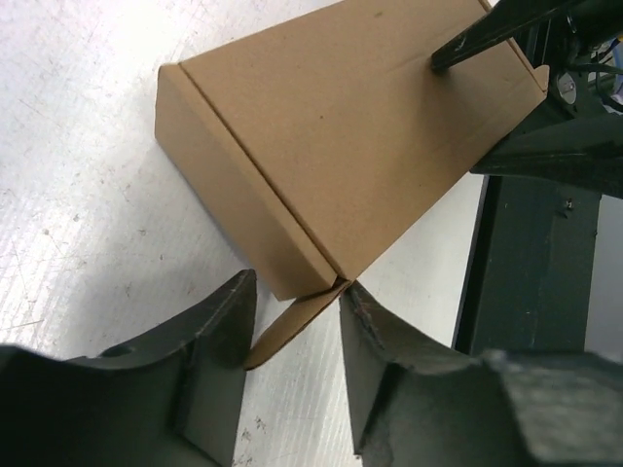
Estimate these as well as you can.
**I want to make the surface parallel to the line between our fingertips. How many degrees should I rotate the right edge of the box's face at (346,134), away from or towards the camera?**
turn it 24° towards the camera

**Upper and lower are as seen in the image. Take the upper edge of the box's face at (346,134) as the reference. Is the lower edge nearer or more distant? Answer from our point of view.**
nearer

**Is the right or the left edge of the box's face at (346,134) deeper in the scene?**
right

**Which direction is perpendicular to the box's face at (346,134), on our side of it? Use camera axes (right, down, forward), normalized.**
(0.39, -0.23, -0.89)

